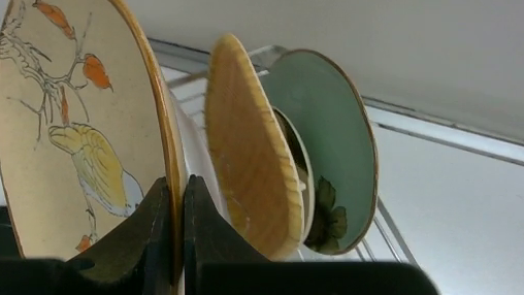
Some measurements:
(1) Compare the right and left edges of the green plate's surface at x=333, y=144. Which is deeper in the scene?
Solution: left
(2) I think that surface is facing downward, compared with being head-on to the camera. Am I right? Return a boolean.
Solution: true
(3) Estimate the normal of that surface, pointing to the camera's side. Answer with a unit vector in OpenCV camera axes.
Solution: (-0.88, 0.17, -0.45)
